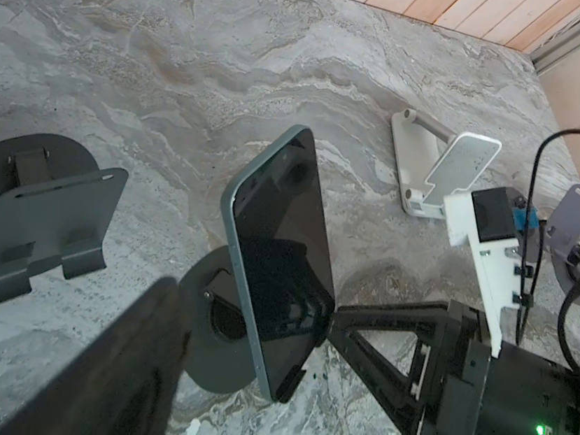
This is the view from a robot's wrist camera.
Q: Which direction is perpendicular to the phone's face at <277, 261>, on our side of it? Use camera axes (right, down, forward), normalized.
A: [0.78, 0.27, -0.57]
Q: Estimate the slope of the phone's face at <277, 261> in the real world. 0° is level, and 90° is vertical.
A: 39 deg.
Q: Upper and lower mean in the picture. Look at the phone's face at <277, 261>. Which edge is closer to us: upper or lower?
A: Upper.
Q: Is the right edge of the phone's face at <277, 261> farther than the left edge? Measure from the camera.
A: Yes.
